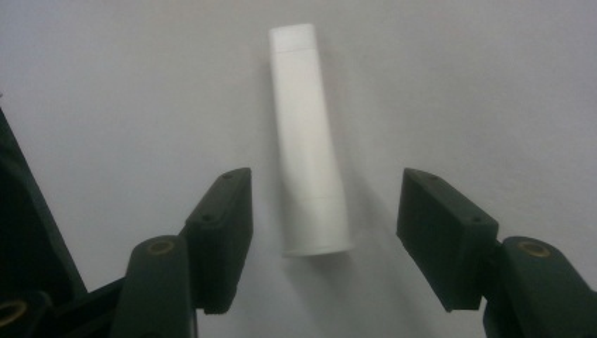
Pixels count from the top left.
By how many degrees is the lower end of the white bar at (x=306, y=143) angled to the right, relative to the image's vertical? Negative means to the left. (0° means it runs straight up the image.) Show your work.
Ends: lower (x=321, y=253); upper (x=290, y=25)
Result: 8
